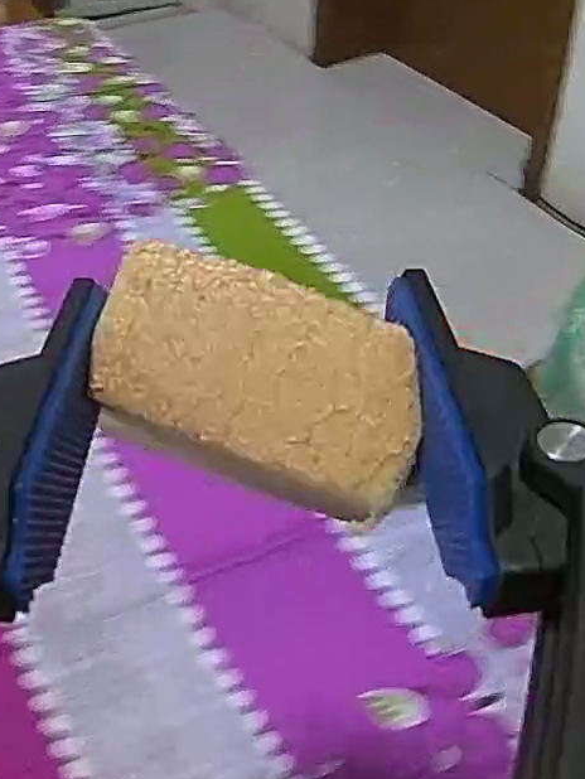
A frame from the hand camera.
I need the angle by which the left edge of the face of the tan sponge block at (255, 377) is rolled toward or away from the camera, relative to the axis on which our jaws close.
Away by 1°.
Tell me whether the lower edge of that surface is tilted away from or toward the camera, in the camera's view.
Toward.
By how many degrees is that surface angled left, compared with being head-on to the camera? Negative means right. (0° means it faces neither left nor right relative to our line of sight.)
0
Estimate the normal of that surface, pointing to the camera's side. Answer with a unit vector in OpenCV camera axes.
(0.04, -0.26, -0.96)
